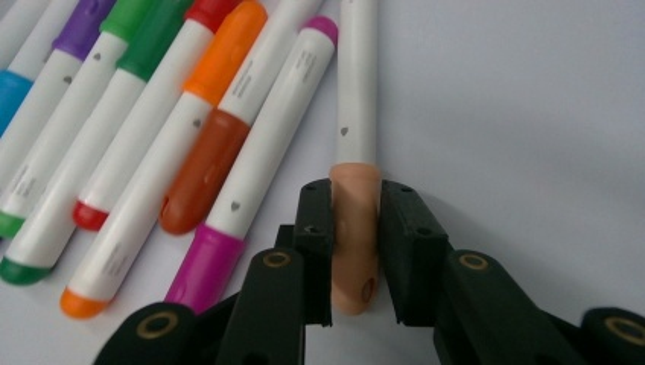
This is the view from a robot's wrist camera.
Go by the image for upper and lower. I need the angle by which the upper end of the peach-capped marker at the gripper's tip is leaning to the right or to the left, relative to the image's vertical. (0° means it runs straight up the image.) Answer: 0 degrees
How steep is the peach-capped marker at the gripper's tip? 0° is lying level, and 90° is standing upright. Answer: 1 degree
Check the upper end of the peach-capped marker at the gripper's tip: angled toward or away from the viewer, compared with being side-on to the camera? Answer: away from the viewer
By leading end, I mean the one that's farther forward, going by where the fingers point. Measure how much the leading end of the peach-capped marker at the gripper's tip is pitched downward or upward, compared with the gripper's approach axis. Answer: upward by 60 degrees
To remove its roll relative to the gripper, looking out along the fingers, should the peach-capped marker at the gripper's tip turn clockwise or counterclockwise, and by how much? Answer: turn it counterclockwise by 1 degree
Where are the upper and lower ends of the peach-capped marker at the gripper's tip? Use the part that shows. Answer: (355,0) and (357,314)
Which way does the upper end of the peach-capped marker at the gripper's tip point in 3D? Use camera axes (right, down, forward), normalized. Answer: x=0.02, y=-0.98, z=0.20
